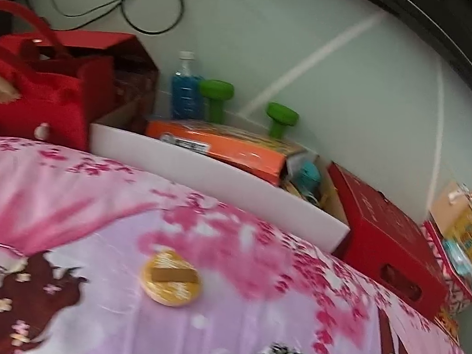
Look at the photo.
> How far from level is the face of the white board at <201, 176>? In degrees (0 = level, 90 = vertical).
78°
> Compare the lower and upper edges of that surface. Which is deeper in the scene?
Lower
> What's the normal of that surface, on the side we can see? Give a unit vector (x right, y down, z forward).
(-0.04, 0.23, -0.97)
